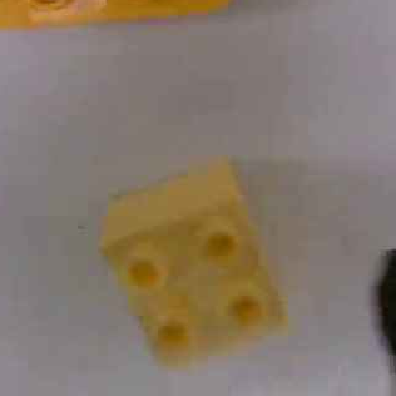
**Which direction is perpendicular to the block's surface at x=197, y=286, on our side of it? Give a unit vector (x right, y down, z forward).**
x=0.00, y=0.38, z=-0.93

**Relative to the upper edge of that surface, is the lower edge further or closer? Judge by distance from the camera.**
Further

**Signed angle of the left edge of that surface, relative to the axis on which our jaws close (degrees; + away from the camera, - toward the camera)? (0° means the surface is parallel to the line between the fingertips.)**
3

